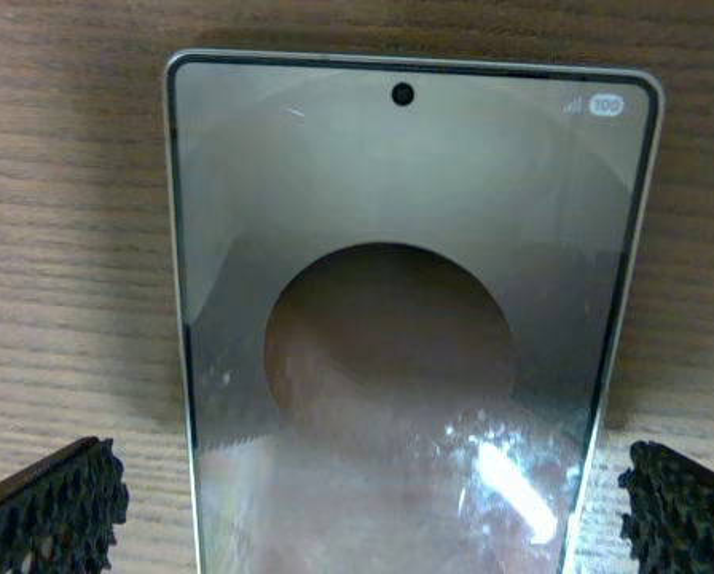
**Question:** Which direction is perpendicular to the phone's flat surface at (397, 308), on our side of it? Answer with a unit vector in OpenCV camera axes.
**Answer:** [-0.12, 0.32, -0.94]

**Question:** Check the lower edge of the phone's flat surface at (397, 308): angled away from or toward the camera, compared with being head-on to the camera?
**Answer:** Away

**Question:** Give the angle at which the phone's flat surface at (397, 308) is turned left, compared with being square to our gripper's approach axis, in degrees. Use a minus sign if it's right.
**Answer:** 4

